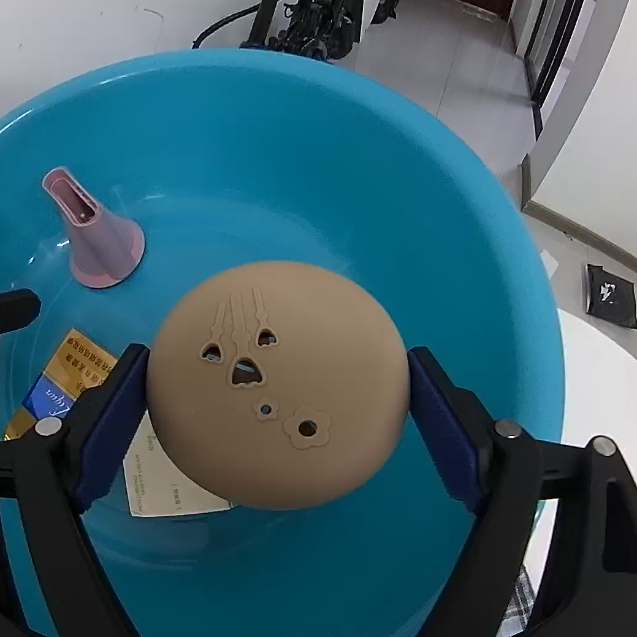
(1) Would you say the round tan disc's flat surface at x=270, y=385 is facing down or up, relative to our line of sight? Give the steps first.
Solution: Normal (right, down, forward): (0.07, -0.42, -0.91)
Result: up
